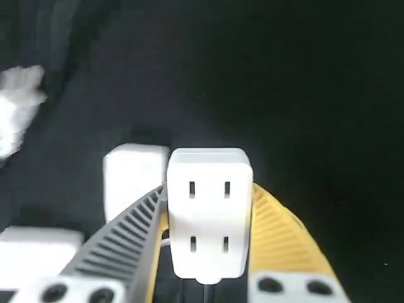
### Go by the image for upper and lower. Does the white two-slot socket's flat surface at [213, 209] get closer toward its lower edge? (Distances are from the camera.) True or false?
false

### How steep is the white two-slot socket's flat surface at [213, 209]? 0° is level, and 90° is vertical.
1°

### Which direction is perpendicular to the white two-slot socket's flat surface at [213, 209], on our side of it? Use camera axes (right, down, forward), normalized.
(-0.01, 0.25, -0.97)

